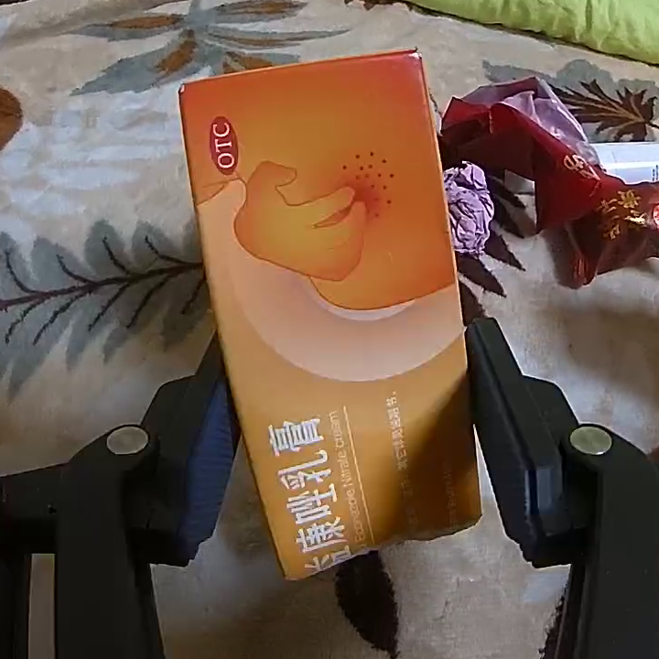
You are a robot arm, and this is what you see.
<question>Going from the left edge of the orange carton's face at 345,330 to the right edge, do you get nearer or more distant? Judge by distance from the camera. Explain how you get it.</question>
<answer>Normal (right, down, forward): [0.16, 0.16, -0.97]
Result: more distant</answer>
